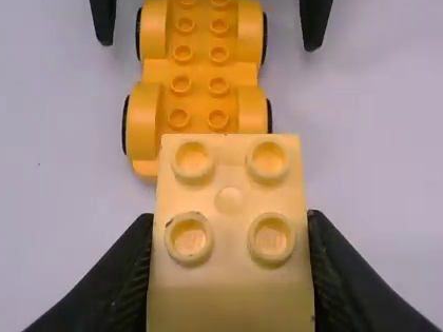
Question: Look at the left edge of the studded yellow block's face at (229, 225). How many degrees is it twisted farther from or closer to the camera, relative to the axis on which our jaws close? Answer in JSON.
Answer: {"direction": "closer", "degrees": 3}

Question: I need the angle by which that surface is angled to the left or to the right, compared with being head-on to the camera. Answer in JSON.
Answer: {"direction": "right", "degrees": 3}

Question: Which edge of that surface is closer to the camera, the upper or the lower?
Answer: Lower

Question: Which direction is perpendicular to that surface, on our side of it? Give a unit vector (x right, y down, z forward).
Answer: x=0.03, y=-0.32, z=-0.95

